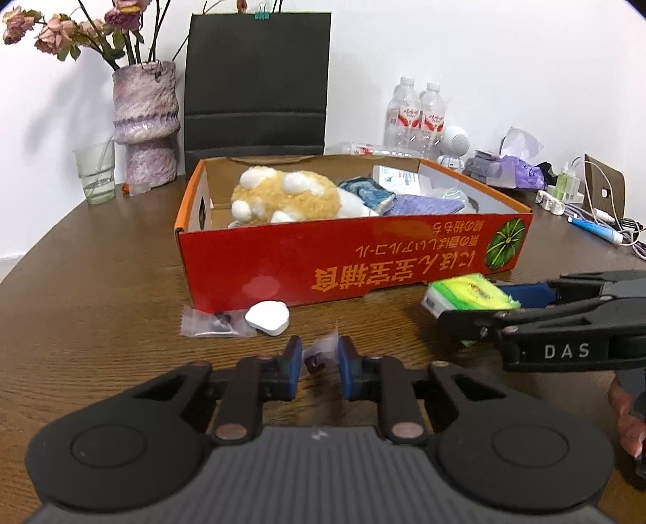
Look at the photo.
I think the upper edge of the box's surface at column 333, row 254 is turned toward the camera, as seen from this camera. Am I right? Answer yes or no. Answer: yes
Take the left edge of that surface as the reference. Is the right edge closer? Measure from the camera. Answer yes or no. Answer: no
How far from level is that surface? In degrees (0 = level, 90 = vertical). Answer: 87°
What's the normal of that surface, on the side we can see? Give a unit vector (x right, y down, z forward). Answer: (0.29, 0.54, -0.79)
